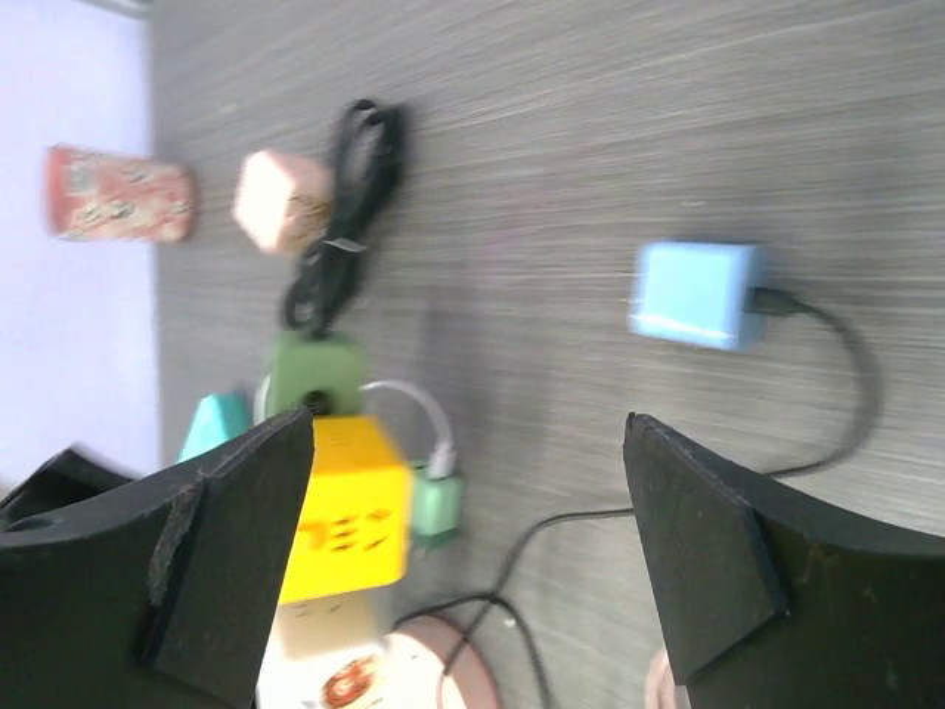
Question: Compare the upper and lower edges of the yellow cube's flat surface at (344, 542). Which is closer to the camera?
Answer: upper

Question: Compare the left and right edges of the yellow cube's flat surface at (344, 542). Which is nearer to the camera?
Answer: left

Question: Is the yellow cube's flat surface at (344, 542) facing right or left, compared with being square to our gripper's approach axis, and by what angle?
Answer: right by 25°

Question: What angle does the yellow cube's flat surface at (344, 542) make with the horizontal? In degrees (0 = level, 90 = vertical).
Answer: 66°

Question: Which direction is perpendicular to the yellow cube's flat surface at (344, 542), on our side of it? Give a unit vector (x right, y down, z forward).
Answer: (0.37, 0.32, -0.87)

